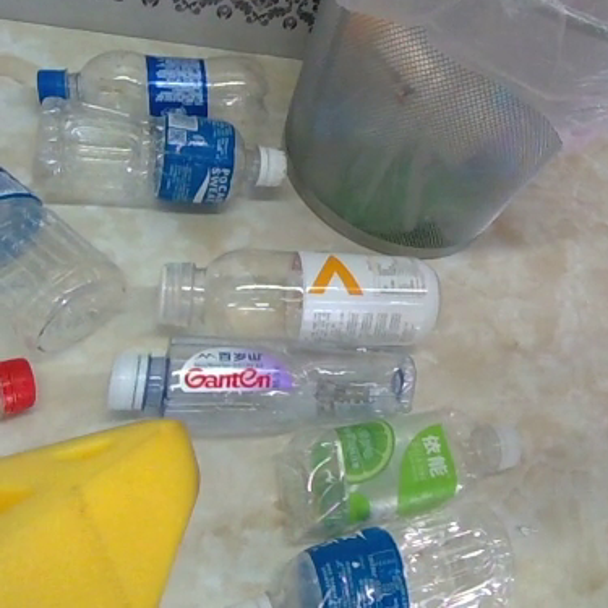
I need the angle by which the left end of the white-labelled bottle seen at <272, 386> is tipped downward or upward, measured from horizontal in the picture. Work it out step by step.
Ends: left <109, 385>; right <415, 386>
Result: 0°.
